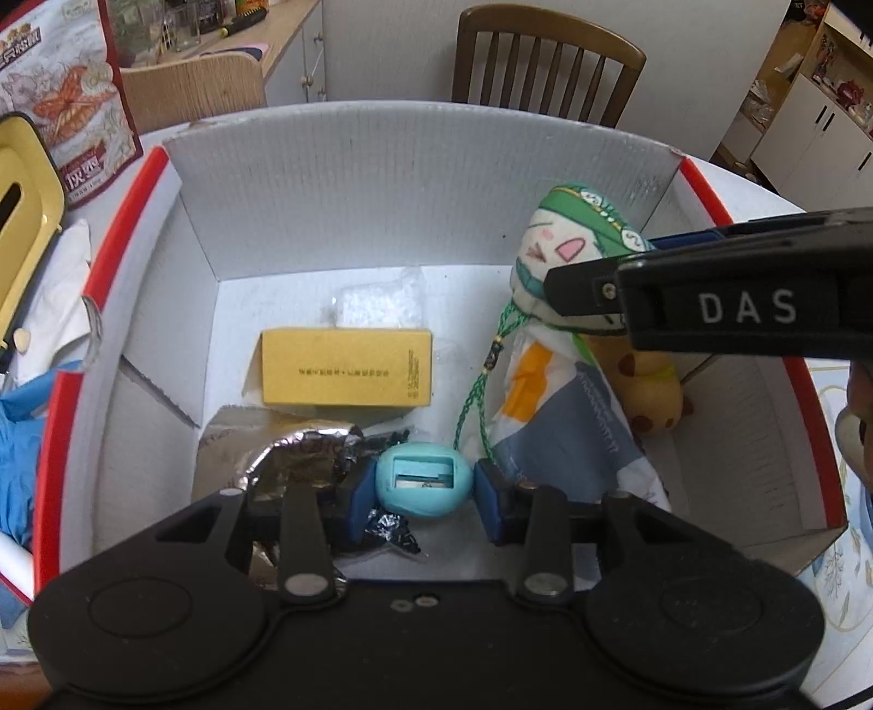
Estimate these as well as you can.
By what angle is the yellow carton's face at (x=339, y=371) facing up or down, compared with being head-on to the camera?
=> Up by 5 deg.
